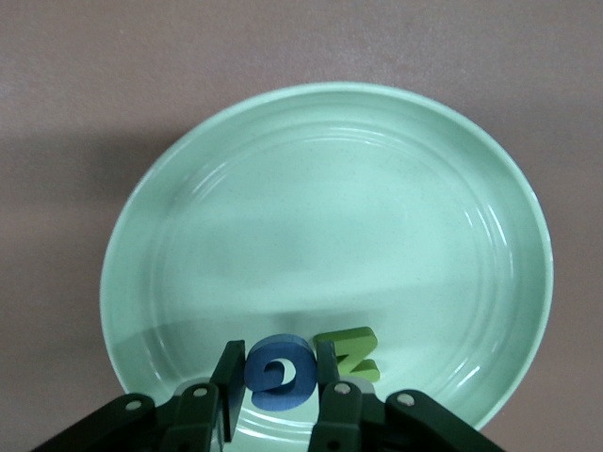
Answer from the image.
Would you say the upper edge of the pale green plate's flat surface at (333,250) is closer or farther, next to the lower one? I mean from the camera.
closer

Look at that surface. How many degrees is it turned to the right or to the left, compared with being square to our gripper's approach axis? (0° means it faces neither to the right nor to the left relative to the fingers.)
3° right

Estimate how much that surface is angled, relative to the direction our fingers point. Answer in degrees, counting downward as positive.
10

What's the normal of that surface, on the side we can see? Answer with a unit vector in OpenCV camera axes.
x=0.06, y=0.28, z=-0.96

